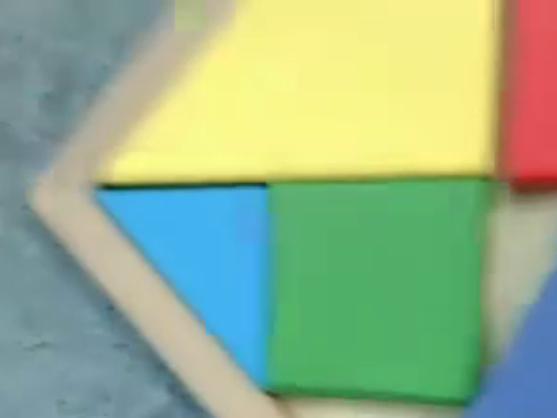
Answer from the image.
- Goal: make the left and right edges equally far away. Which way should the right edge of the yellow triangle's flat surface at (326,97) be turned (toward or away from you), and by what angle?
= Turn it away from me by 17°.
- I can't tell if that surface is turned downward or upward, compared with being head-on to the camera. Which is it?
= Upward.
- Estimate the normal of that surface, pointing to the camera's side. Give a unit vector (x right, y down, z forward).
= [-0.32, -0.18, -0.93]
